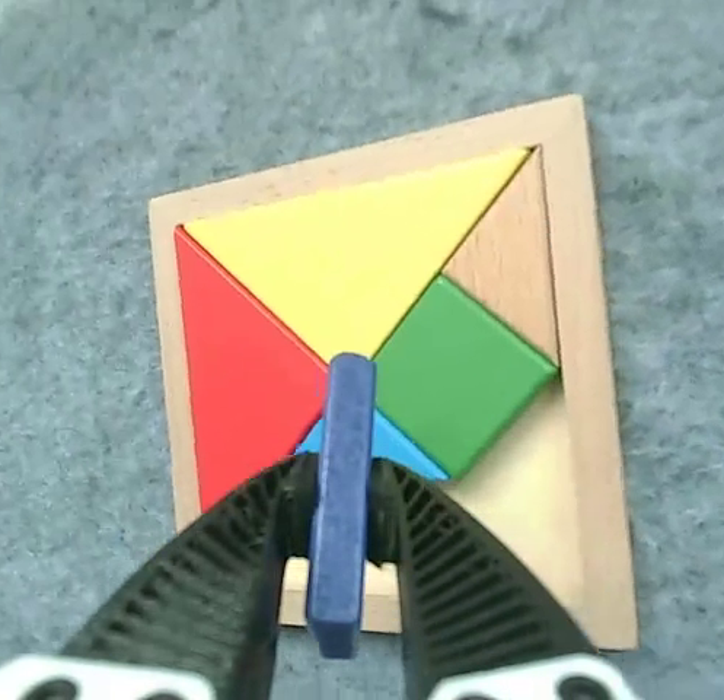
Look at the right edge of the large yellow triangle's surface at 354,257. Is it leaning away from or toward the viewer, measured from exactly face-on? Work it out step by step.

Normal (right, down, forward): [-0.44, 0.00, -0.90]
Result: Toward the viewer.

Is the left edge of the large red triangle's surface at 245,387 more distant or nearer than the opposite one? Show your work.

Normal (right, down, forward): [-0.45, 0.03, -0.89]
Result: More distant.

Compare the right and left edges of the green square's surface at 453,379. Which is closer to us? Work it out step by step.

Normal (right, down, forward): [-0.44, 0.02, -0.90]
Result: The right edge.

